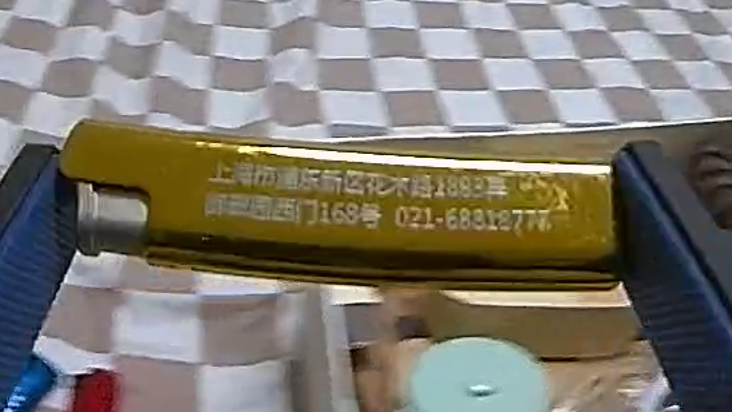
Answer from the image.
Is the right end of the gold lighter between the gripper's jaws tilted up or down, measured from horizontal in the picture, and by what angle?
6° down.
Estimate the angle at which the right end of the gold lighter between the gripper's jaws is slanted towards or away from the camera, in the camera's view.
3° away from the camera.
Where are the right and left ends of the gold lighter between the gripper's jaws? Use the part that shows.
(619, 234) and (56, 179)
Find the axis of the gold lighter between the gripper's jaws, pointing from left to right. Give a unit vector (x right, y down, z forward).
(0.99, 0.10, 0.08)
